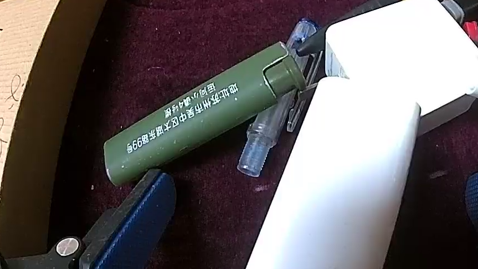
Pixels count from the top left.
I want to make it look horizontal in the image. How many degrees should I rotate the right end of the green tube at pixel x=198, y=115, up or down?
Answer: turn it down by 30 degrees
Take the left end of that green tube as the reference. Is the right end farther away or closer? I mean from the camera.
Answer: closer
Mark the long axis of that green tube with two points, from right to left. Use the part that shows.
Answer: x=294, y=60 and x=105, y=171
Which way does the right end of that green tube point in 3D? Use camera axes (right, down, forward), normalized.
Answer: [0.86, -0.49, -0.17]
